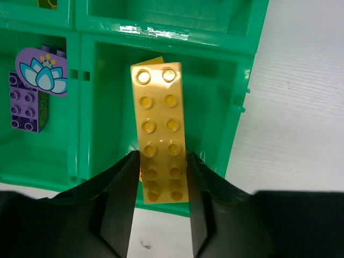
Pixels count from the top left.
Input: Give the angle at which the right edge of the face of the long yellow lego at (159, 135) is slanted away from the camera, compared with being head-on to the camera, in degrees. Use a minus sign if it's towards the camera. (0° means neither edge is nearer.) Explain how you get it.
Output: Normal (right, down, forward): x=-0.03, y=0.14, z=-0.99
Result: -5
